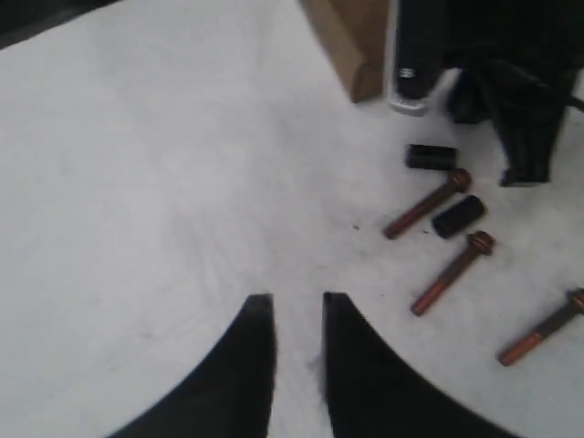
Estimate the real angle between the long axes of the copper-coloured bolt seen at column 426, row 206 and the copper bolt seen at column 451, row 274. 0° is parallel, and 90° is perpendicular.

8 degrees

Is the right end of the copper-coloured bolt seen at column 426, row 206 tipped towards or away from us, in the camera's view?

Away

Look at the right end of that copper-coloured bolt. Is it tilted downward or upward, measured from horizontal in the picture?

Up

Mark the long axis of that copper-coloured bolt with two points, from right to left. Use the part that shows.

column 469, row 174 and column 385, row 236

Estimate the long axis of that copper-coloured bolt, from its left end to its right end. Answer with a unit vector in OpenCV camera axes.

(0.81, -0.58, 0.09)

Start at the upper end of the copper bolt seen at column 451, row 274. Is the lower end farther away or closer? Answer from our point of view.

Closer

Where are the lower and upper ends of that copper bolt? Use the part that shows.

column 414, row 313 and column 489, row 234

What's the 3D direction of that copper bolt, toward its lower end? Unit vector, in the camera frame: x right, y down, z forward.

(-0.72, 0.68, -0.14)

